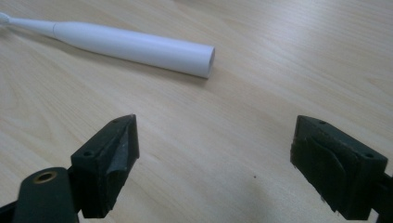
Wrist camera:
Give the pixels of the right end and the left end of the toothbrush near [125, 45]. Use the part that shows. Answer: [212, 64] and [0, 17]
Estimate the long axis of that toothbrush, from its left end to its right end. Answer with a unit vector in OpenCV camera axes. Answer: (0.96, 0.25, -0.15)
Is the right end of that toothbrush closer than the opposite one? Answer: Yes.
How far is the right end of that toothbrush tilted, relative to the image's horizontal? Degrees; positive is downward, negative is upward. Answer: 13
